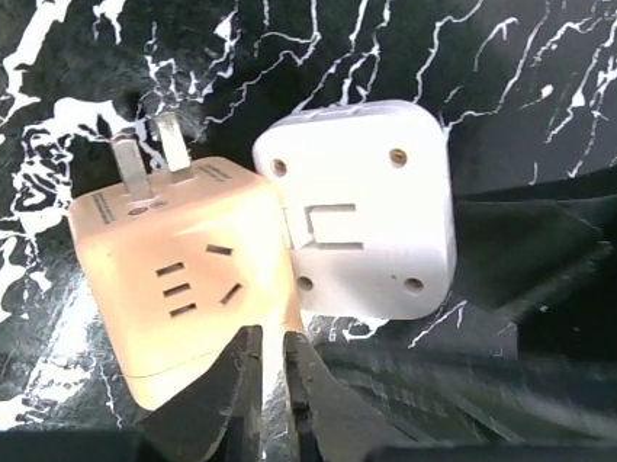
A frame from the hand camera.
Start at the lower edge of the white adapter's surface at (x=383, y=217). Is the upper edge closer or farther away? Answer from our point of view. Closer
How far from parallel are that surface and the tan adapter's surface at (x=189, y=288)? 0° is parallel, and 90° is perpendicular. 49°
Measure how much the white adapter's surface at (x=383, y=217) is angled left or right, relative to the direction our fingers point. 26° left
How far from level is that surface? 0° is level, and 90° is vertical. 49°
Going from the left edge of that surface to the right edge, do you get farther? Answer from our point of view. No
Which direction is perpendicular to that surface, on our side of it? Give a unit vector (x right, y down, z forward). [-0.39, 0.40, -0.83]
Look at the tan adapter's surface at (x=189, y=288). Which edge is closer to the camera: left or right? Left
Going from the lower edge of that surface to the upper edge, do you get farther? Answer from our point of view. No
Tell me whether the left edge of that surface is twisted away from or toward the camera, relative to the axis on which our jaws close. Toward
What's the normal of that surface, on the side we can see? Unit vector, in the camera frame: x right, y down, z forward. [0.40, 0.18, -0.90]
